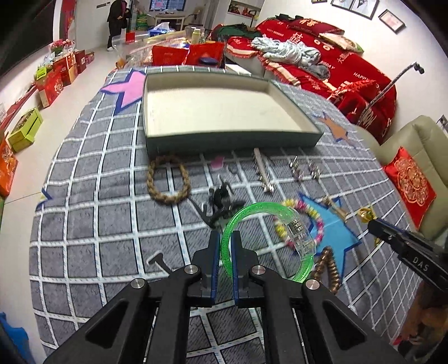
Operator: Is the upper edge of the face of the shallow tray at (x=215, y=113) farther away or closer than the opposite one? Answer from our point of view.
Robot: farther away
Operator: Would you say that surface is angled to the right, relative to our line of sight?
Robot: yep
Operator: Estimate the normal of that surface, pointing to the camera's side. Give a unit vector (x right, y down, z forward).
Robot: [0.22, -0.56, -0.80]
